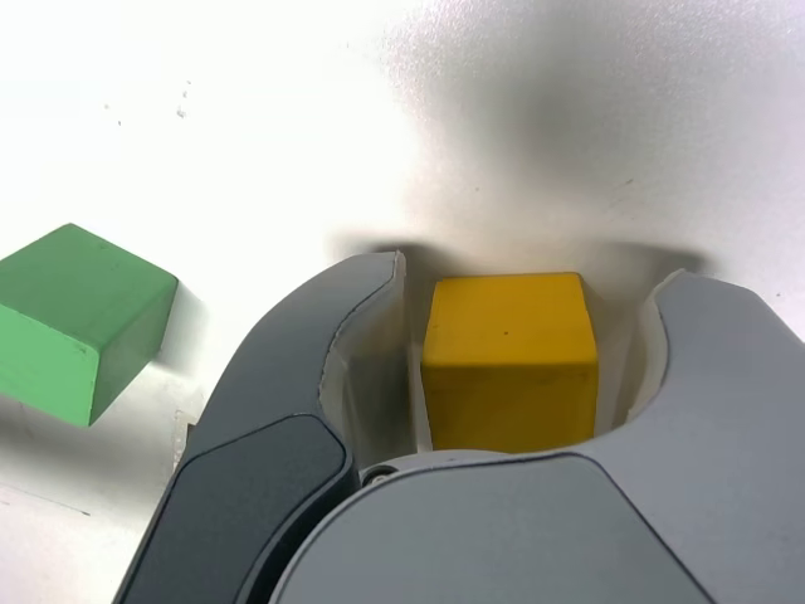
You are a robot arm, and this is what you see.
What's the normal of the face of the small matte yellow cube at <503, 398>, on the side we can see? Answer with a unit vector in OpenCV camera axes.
[-0.13, 0.45, -0.88]
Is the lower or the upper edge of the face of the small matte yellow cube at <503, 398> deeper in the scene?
Lower
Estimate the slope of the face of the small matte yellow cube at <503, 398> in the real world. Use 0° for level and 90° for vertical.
7 deg
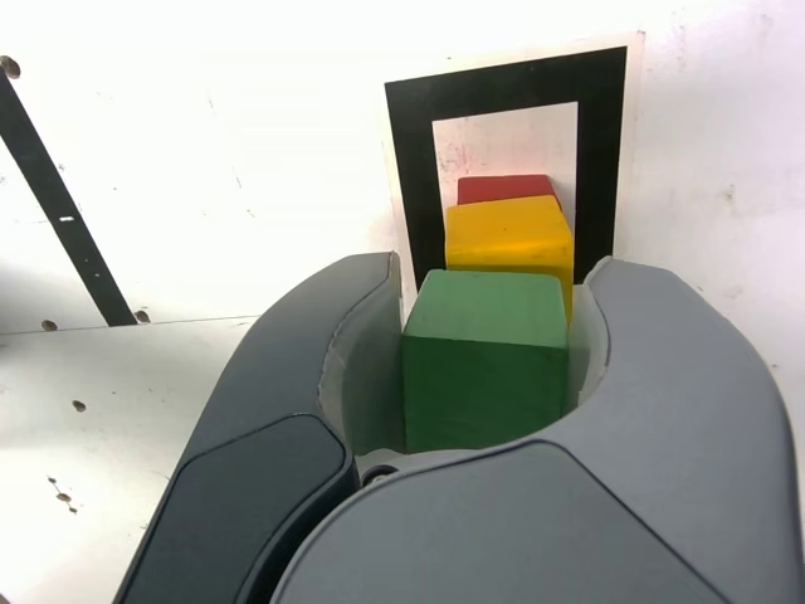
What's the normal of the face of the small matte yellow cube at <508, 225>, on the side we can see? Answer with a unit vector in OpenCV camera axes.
[-0.16, -0.81, -0.56]
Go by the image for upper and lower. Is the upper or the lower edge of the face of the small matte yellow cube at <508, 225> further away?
Upper
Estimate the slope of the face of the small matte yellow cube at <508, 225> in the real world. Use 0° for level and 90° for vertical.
86 deg
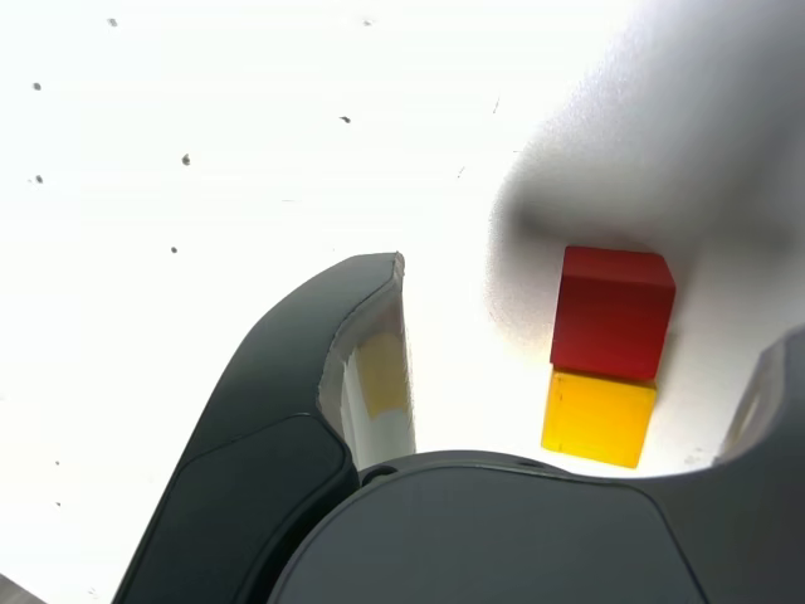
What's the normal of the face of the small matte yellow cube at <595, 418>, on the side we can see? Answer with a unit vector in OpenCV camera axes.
[-0.34, 0.36, -0.87]
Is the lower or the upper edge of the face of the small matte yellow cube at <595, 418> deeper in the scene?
Lower
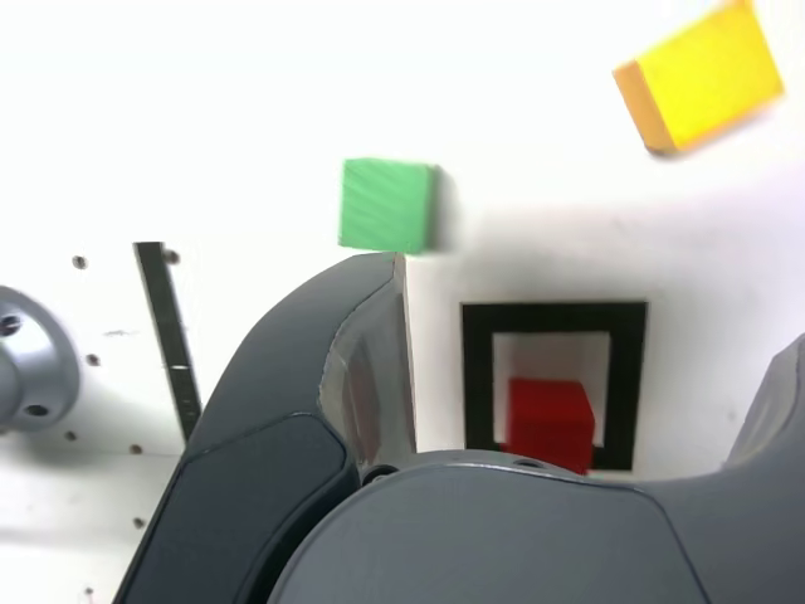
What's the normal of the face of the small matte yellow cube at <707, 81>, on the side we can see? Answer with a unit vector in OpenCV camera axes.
[-0.17, 0.28, -0.95]
